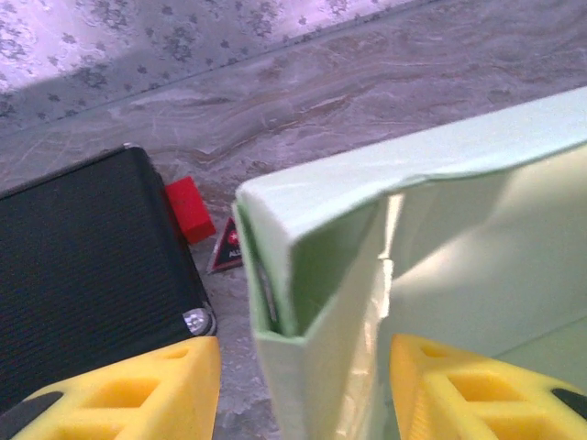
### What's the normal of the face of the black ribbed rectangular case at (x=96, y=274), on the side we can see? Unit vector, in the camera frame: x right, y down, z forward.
(-0.05, -0.45, -0.89)

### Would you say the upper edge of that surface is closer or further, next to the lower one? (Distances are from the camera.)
Further.

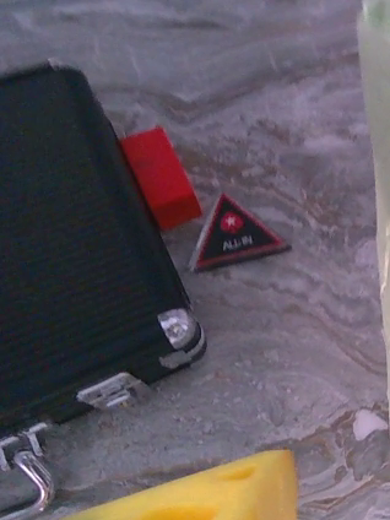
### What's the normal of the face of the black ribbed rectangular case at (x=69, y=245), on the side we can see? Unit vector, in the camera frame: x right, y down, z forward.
(-0.21, -0.43, -0.88)

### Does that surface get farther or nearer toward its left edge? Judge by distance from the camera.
Farther.

